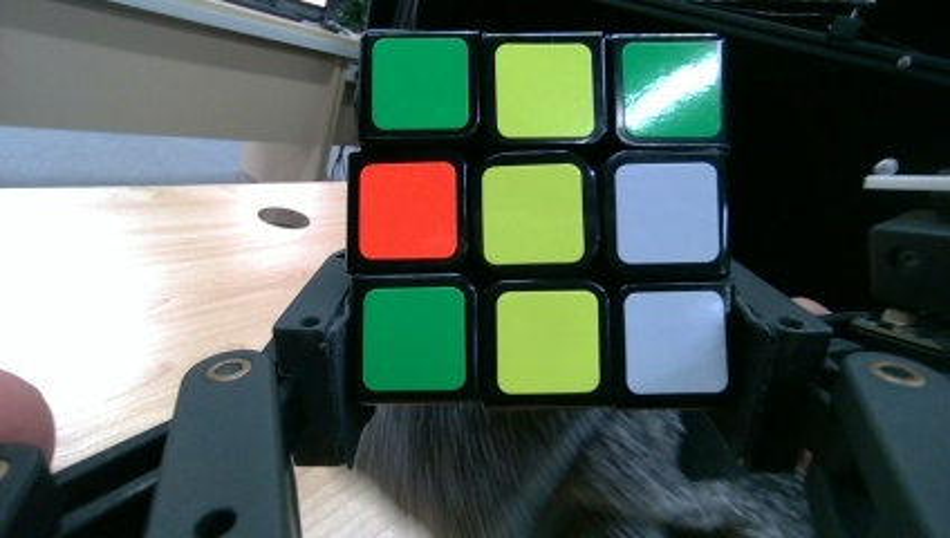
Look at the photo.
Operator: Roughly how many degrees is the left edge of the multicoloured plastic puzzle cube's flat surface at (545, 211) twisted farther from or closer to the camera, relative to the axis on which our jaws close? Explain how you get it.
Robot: Normal (right, down, forward): [-0.08, -0.02, -1.00]
Line between the fingertips: [1.00, 0.00, 0.00]
Result: Farther from the camera by 5 deg.
